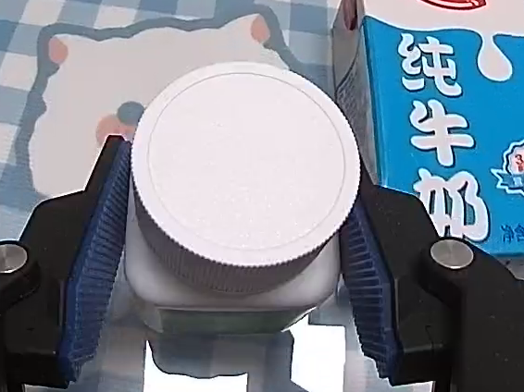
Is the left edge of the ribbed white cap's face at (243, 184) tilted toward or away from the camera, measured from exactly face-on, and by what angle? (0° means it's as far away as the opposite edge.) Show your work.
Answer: Normal (right, down, forward): [0.08, -0.36, -0.93]
Result: 4° toward
